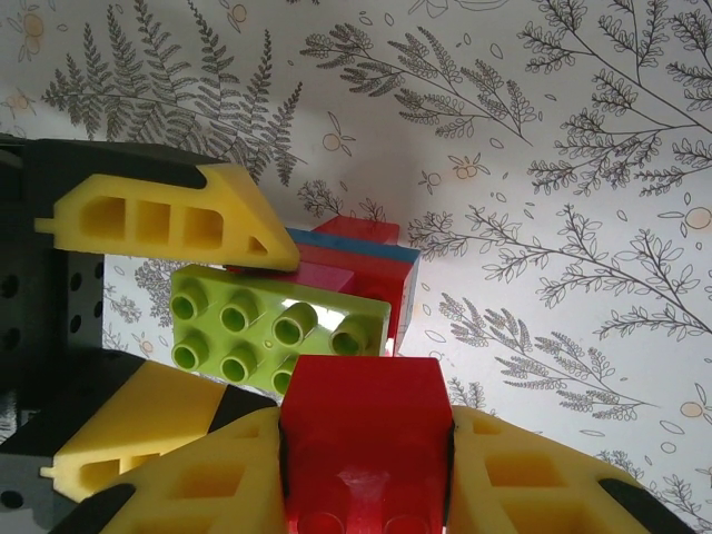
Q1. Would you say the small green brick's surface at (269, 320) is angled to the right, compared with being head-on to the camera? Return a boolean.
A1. false

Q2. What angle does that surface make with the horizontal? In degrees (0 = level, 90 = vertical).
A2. 3 degrees

